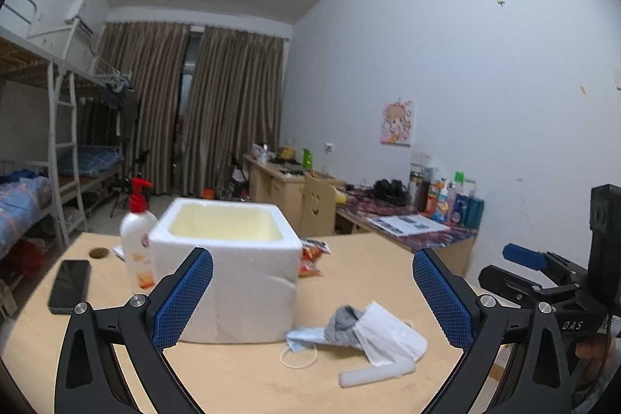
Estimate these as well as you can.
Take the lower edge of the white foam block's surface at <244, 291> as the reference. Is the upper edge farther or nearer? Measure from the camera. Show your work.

Normal (right, down, forward): (0.33, 0.29, -0.90)
Result: Nearer.

